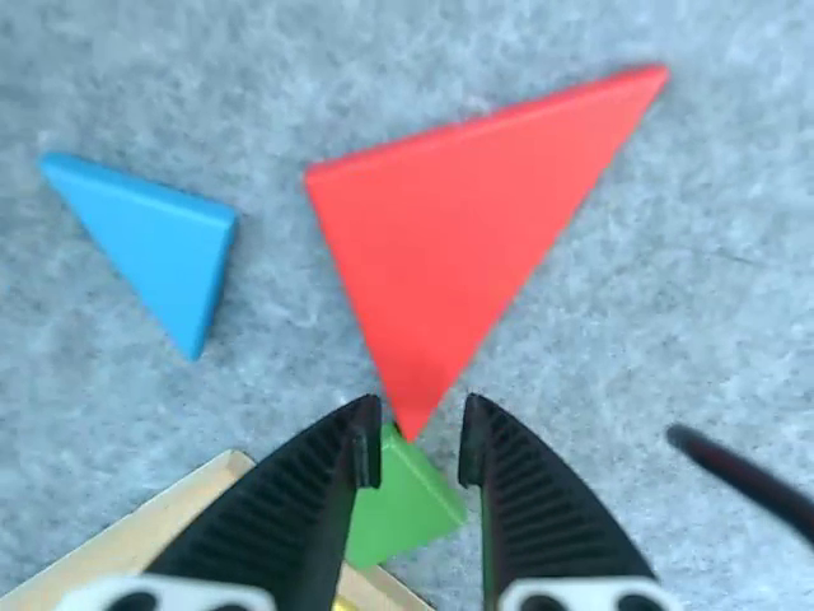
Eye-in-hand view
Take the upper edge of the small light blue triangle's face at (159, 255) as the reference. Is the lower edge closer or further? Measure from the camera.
further

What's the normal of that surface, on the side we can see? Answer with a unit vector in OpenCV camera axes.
[0.03, 0.47, -0.88]

